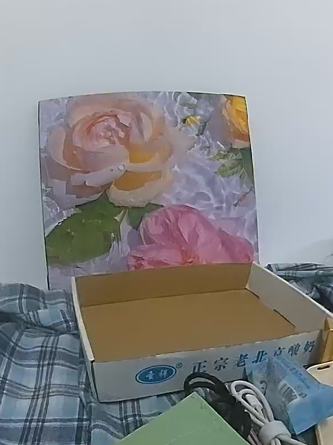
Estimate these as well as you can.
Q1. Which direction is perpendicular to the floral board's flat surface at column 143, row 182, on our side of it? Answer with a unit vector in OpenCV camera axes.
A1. x=0.16, y=-0.10, z=-0.98

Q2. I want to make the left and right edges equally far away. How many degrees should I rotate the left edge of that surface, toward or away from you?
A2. turn it away from me by 5°

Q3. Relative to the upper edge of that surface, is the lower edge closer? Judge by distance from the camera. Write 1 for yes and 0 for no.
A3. 1

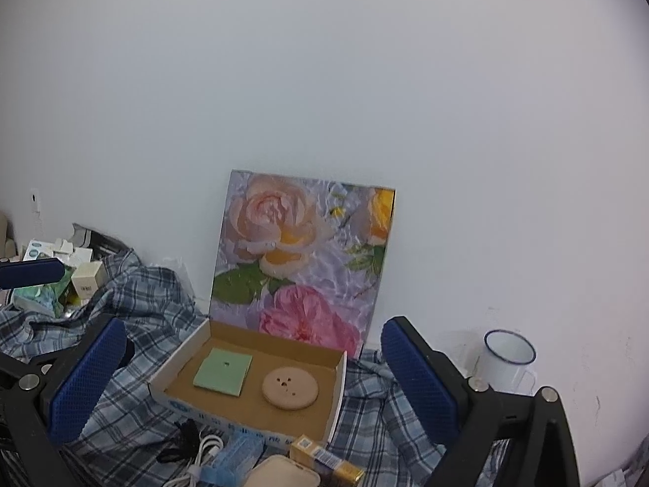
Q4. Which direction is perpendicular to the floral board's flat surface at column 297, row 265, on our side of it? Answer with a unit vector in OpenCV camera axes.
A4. x=-0.22, y=0.01, z=-0.98

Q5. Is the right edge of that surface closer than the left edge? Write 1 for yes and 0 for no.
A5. 1

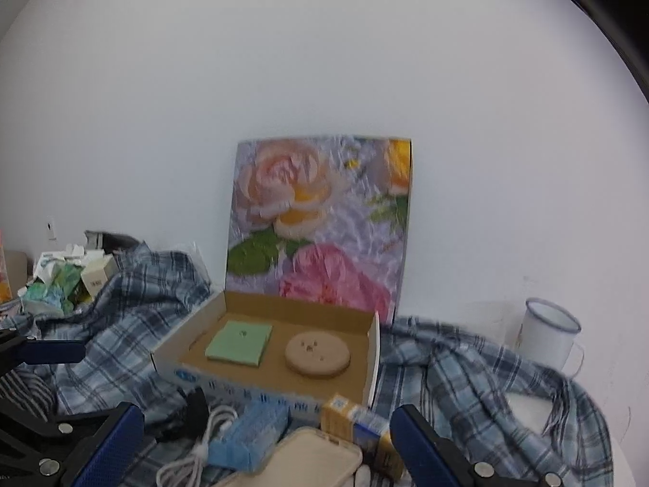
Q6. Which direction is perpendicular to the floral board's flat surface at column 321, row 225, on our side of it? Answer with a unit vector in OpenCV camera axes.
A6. x=-0.29, y=-0.05, z=-0.96

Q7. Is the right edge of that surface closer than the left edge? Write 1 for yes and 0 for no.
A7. 1

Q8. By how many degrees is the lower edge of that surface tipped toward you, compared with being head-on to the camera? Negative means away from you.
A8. 6

